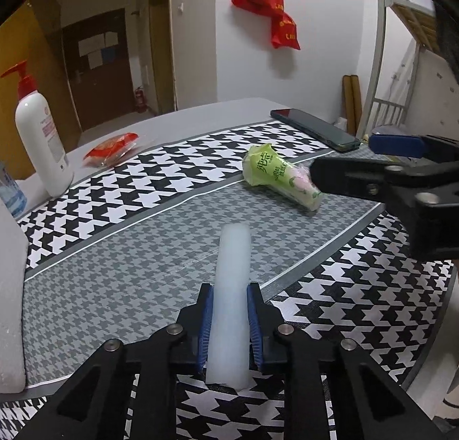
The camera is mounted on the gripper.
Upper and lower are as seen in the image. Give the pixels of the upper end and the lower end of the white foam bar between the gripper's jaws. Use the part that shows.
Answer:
(x=235, y=223) and (x=226, y=390)
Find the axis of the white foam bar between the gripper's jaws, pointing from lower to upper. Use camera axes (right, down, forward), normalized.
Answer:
[0.05, -0.74, 0.67]
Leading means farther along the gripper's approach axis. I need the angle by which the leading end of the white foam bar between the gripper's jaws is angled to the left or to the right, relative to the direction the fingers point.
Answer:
to the right by 4 degrees
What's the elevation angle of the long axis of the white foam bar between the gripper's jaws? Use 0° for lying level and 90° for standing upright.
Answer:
0 degrees
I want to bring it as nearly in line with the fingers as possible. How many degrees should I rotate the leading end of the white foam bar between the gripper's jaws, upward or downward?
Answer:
turn it downward by 36 degrees
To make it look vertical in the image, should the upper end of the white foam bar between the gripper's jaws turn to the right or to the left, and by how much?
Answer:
turn it to the left by 3 degrees
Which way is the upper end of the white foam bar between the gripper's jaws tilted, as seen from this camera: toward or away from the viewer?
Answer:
away from the viewer
